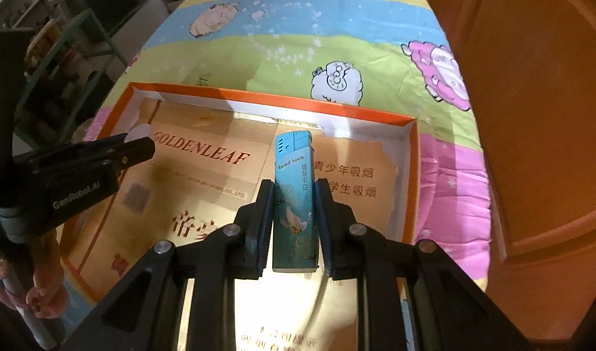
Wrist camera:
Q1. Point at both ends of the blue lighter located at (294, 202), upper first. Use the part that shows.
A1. (295, 130) and (294, 273)

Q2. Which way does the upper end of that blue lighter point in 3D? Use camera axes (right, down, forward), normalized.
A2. x=0.00, y=-0.92, z=0.39

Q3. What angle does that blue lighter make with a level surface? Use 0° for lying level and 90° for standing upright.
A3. 2 deg

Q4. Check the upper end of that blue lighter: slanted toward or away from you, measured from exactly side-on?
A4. away

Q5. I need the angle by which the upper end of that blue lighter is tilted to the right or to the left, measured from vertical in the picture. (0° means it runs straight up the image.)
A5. 0 deg

